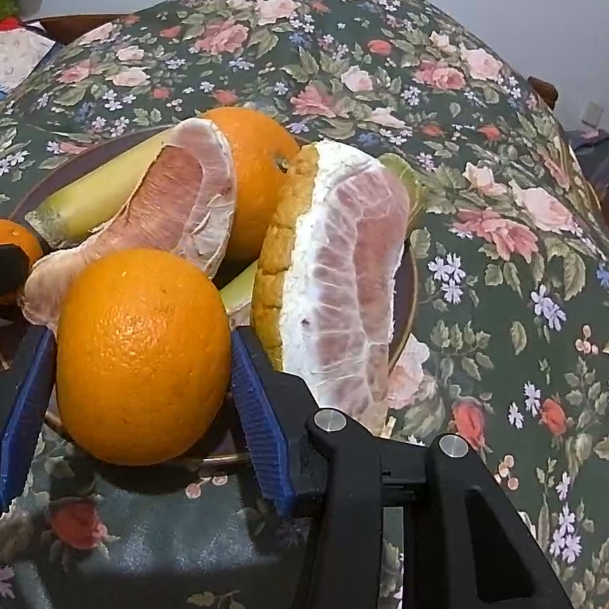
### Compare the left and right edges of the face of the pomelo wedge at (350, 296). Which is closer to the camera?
the left edge

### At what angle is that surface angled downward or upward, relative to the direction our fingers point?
upward by 30 degrees

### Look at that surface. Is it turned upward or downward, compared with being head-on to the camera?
upward

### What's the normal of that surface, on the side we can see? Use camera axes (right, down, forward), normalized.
[0.64, -0.12, -0.76]

